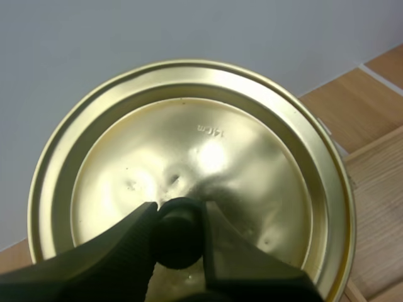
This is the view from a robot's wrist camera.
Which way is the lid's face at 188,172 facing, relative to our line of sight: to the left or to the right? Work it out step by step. Normal (right, down, forward): x=-0.09, y=-0.05, z=-0.99
Result: to the left
